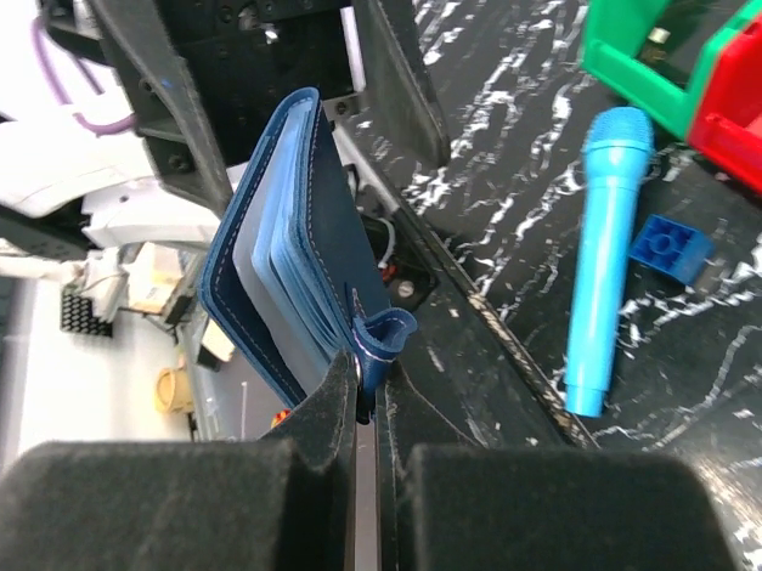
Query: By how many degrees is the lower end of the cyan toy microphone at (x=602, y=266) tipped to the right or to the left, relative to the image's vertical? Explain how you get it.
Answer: Ends: lower (x=582, y=415); upper (x=621, y=107)
Result: 7 deg left.
